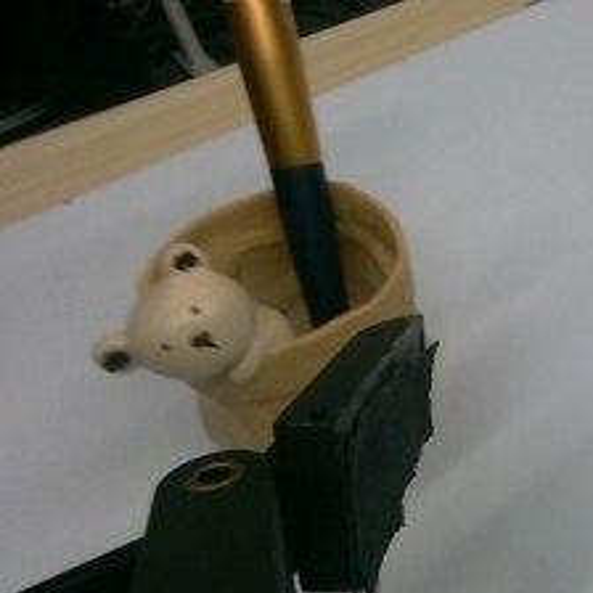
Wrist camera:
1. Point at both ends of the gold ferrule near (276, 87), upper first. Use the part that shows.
(255, 0) and (294, 165)
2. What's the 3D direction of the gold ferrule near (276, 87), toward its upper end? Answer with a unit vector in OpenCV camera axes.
(-0.21, -0.95, -0.24)
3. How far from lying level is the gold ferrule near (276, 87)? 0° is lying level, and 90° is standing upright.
53°
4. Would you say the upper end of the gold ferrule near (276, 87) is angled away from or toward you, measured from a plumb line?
away
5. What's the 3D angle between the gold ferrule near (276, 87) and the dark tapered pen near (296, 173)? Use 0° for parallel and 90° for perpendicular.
1°
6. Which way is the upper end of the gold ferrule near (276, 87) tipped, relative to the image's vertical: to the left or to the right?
left
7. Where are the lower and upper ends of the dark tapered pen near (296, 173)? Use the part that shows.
(330, 322) and (257, 1)
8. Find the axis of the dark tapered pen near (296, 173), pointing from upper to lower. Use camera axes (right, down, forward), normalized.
(0.21, 0.94, 0.26)
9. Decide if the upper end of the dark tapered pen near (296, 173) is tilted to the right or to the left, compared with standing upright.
right
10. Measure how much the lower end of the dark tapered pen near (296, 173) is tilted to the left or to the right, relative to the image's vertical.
right by 13°
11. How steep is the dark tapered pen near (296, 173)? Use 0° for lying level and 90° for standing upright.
54°
